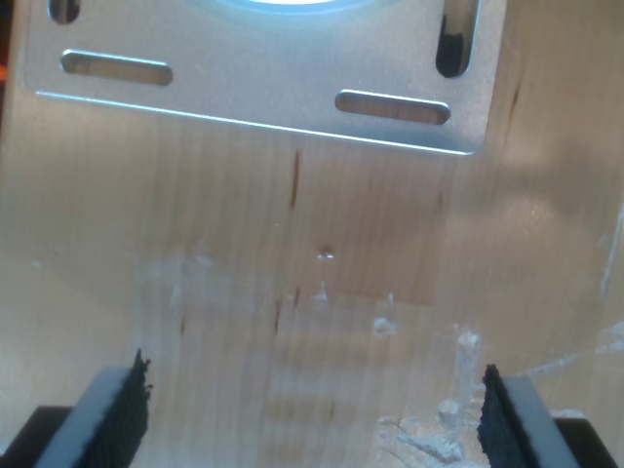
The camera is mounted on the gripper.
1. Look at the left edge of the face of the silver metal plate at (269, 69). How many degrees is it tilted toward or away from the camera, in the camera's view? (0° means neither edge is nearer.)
8° away from the camera.
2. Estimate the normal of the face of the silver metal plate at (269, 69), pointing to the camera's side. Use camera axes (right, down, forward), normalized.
[-0.06, 0.17, -0.98]
